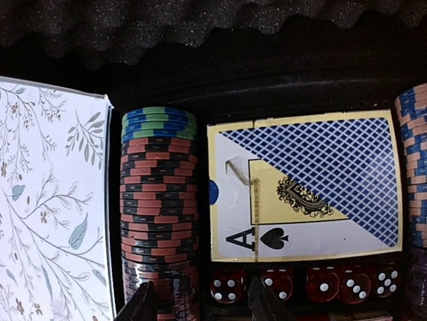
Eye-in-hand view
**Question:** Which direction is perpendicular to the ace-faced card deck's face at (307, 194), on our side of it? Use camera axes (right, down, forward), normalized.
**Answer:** (-0.29, -0.15, -0.95)

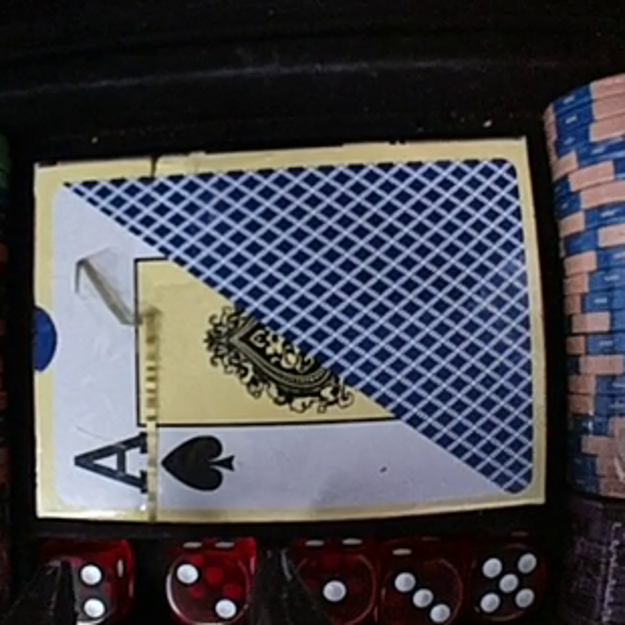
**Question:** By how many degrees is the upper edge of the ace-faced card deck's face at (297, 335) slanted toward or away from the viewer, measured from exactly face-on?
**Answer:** 1 deg away from the viewer.

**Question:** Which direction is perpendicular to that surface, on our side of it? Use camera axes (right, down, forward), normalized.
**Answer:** (0.04, -0.04, -1.00)

